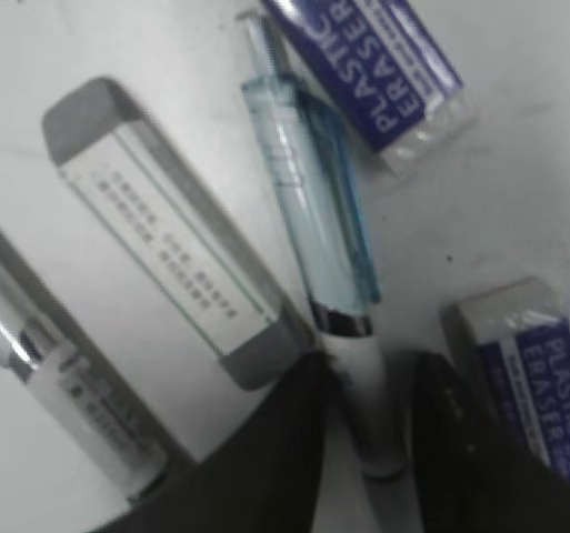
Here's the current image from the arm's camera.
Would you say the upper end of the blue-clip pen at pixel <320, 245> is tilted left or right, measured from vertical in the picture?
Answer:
left
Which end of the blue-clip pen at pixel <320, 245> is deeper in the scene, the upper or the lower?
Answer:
lower
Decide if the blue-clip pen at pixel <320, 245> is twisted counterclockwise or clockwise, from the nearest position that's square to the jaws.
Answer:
counterclockwise
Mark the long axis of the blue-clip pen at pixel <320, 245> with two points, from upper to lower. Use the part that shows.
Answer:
<251, 11> and <388, 476>
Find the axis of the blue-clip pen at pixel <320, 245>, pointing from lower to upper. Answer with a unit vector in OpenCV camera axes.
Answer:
(-0.29, -0.93, -0.22)
